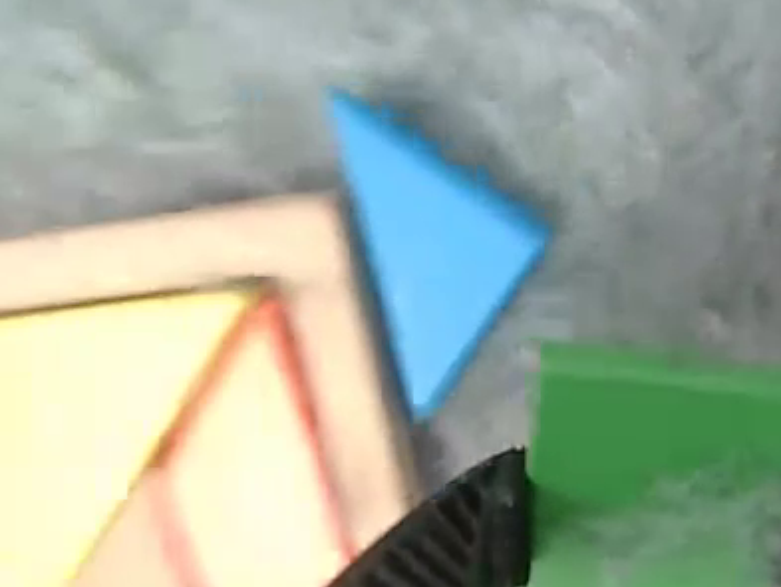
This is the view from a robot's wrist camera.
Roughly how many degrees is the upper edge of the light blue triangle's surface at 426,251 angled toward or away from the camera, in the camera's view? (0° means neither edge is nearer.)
11 degrees toward
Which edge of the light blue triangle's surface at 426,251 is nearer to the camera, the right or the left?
right
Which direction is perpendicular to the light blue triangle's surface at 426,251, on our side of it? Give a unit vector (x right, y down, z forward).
[-0.31, 0.22, -0.93]
